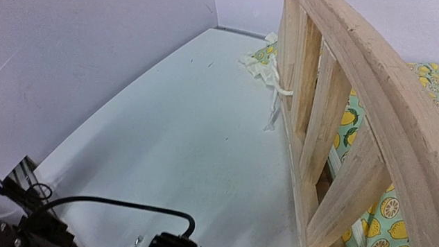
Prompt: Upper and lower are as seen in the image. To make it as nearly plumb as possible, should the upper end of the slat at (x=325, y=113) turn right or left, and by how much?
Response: turn it right by 2 deg

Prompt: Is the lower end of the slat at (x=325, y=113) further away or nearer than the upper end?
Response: further away

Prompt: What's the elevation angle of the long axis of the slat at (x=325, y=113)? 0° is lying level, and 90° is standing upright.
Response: 88 deg

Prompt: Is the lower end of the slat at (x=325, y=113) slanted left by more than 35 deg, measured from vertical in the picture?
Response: no

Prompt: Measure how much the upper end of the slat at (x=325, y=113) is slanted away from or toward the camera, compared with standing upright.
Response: away from the camera by 1 deg

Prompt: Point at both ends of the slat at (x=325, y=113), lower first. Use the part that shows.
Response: (x=306, y=181) and (x=339, y=44)

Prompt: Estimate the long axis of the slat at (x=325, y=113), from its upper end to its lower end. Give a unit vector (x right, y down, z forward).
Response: (0.14, 0.69, 0.71)

